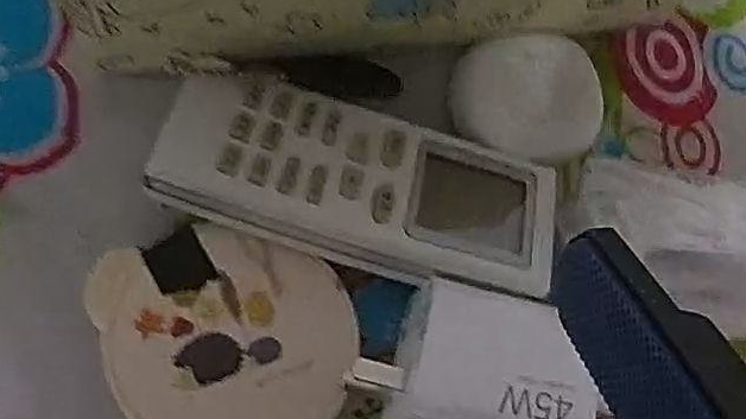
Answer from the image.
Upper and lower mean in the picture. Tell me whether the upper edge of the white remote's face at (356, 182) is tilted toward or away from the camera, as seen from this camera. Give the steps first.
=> Normal (right, down, forward): x=0.30, y=-0.42, z=-0.85
Result: away
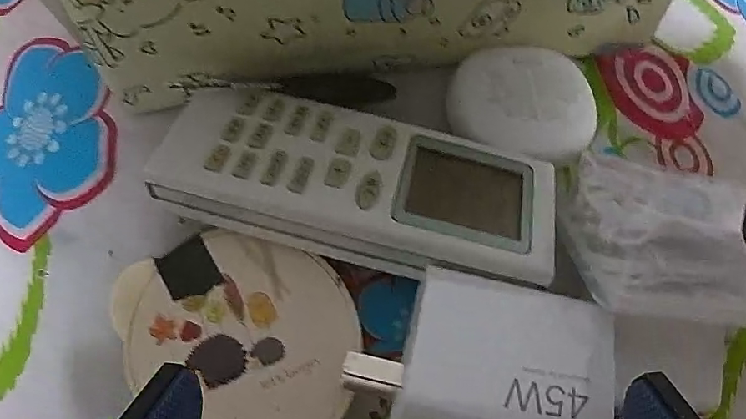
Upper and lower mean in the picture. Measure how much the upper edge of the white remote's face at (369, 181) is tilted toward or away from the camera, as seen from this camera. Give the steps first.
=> Normal (right, down, forward): x=0.13, y=-0.56, z=-0.82
Result: 37° away
